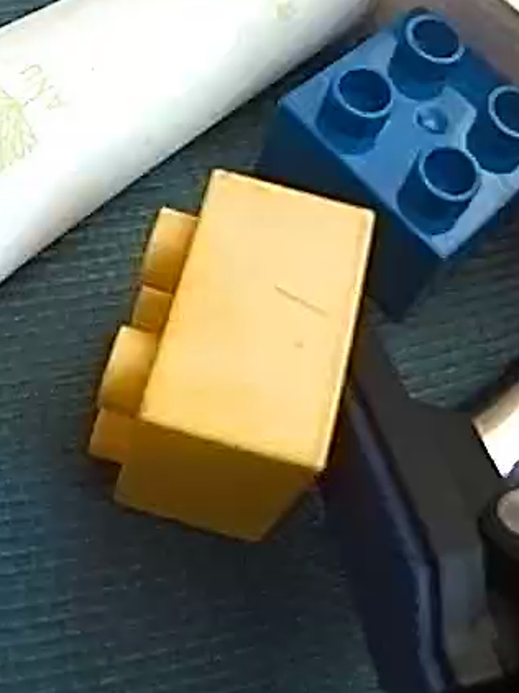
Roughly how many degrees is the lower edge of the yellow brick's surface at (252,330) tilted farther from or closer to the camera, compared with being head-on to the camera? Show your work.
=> Normal (right, down, forward): x=0.17, y=-0.40, z=-0.90
Result: Closer to the camera by 25°.
